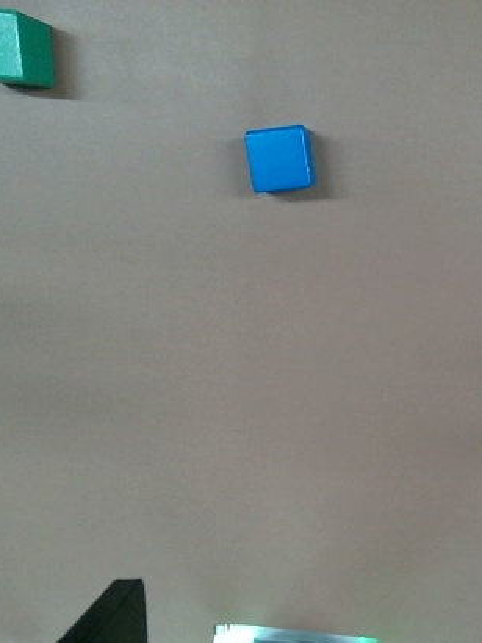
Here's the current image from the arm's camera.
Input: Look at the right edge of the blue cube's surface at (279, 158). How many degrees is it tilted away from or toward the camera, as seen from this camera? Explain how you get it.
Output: Normal (right, down, forward): (-0.25, 0.27, -0.93)
Result: toward by 11°
